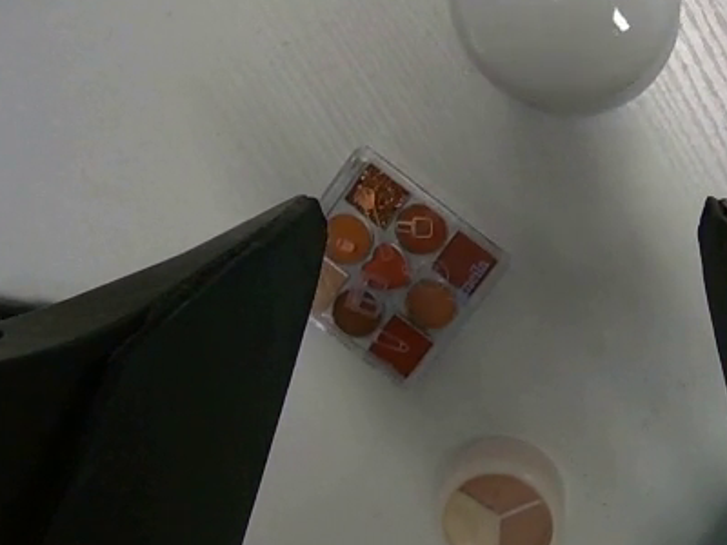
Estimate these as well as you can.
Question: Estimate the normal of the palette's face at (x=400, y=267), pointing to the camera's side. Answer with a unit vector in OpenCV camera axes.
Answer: x=-0.30, y=0.26, z=-0.92

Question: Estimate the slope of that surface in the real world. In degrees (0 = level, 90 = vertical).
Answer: 0 degrees.

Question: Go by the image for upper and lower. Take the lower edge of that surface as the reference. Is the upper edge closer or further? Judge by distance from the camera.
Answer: Closer.

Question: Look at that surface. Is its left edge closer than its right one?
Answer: No.

